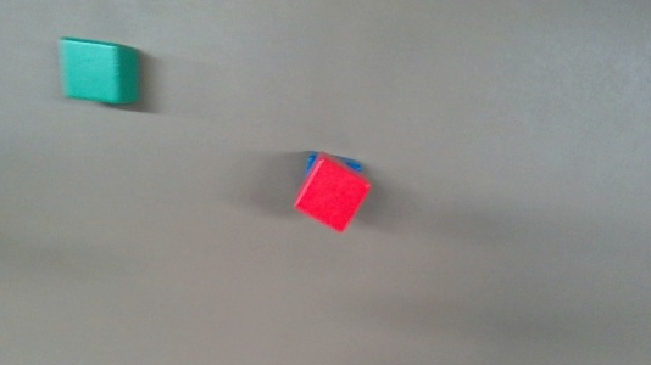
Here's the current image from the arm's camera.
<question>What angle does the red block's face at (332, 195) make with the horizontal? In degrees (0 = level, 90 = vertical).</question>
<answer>6 deg</answer>
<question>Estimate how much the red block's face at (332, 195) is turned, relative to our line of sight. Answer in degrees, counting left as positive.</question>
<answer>4</answer>
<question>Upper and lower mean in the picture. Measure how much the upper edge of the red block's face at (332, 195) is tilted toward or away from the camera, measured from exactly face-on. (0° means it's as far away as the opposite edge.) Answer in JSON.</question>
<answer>{"direction": "toward", "degrees": 14}</answer>
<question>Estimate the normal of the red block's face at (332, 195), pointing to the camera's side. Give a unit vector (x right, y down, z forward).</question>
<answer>(-0.07, 0.21, -0.98)</answer>
